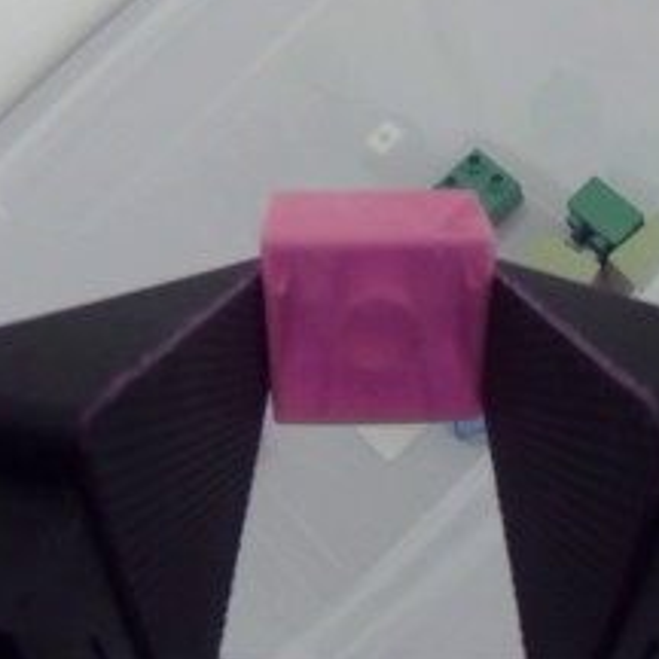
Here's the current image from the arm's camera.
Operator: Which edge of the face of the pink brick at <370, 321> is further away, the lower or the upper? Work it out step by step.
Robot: Normal (right, down, forward): x=-0.05, y=0.44, z=-0.90
Result: the lower edge
